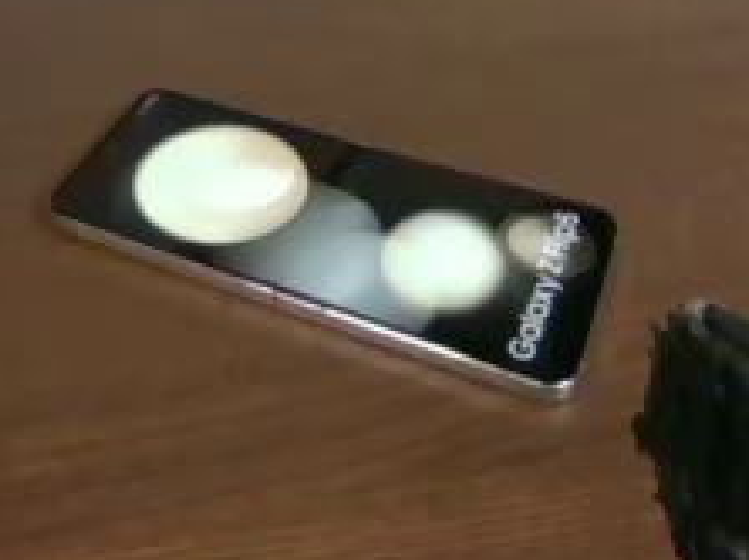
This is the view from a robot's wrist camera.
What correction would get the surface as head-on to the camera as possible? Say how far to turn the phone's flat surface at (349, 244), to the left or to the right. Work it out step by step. Normal (right, down, forward): (0.01, -0.67, -0.74)
Result: Turn it right by 1 degree
